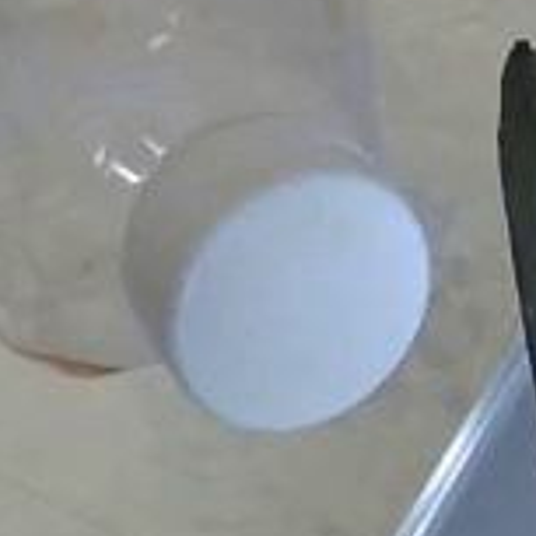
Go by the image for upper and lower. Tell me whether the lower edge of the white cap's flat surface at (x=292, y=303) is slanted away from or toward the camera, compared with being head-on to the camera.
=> Away from the camera.
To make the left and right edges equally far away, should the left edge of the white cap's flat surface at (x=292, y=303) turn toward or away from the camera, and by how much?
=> Turn it 24° away from the camera.
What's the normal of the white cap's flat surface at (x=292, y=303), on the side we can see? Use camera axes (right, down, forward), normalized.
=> (0.35, 0.40, -0.84)
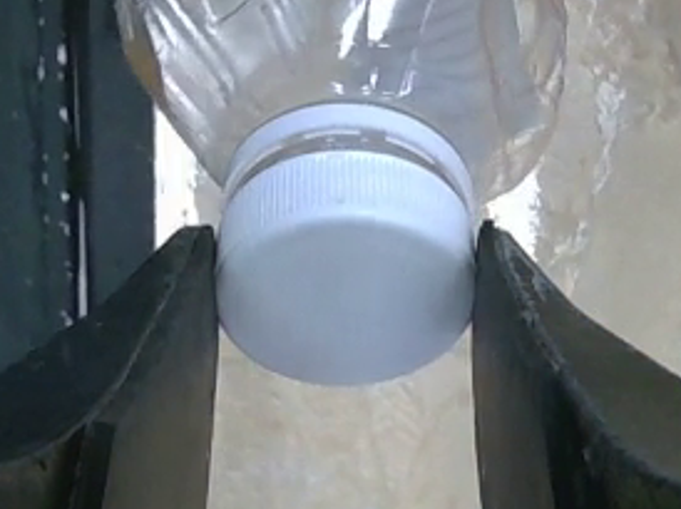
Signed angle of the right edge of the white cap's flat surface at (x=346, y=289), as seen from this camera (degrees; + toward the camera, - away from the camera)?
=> -2
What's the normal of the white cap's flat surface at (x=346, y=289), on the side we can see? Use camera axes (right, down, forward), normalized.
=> (0.02, 0.64, -0.77)
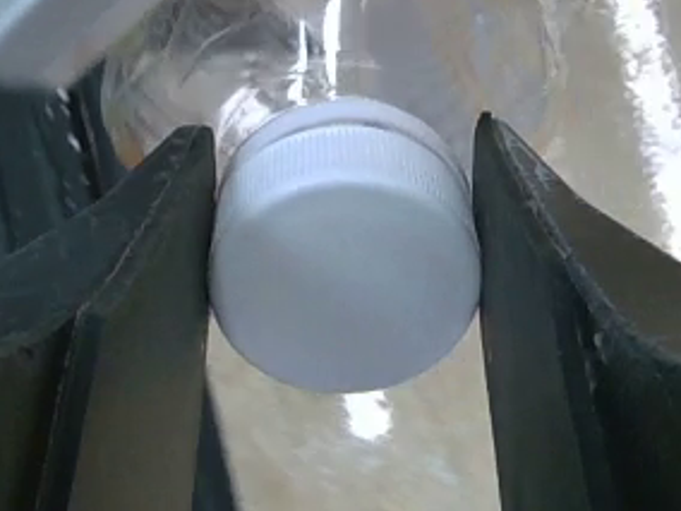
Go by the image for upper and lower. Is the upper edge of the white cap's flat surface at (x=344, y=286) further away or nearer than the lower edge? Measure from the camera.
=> Nearer.
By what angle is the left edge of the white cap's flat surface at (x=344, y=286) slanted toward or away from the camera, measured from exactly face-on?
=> 4° toward the camera.
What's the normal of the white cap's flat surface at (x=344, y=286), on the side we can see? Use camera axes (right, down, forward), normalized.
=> (0.04, 0.60, -0.80)
